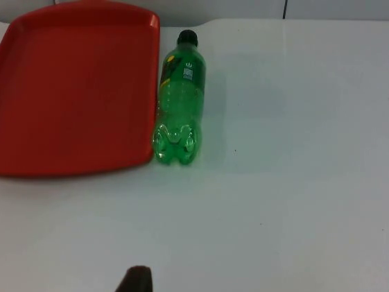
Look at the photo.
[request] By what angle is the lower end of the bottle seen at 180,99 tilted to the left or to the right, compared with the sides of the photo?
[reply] 7° left.
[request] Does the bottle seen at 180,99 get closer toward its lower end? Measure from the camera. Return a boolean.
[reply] True
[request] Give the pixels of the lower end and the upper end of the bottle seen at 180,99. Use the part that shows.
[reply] 173,164 and 188,30
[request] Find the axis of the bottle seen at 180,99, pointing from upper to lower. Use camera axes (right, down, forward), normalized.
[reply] [-0.06, 0.79, -0.62]
